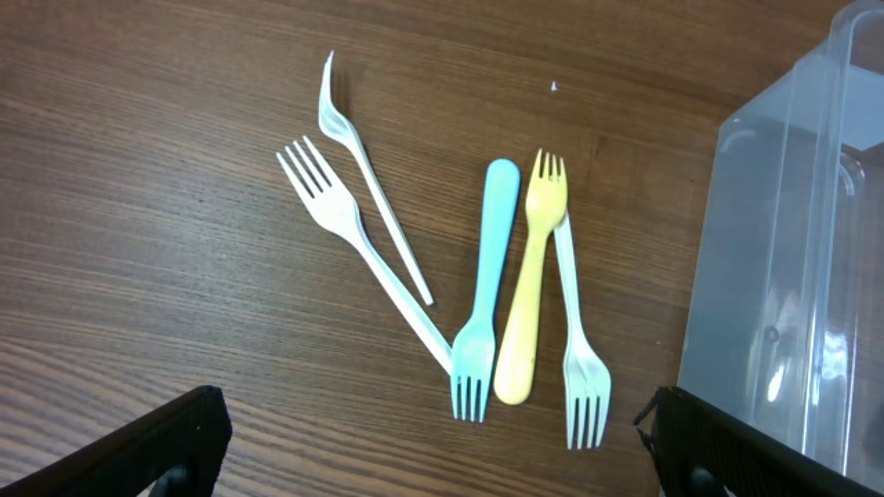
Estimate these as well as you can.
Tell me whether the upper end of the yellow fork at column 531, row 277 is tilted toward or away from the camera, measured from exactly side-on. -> away from the camera
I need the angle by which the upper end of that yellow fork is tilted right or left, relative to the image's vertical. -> 11 degrees right
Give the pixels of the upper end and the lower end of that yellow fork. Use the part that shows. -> column 555, row 152 and column 507, row 403
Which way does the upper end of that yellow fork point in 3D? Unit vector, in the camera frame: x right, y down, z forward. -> [0.23, -0.95, 0.21]
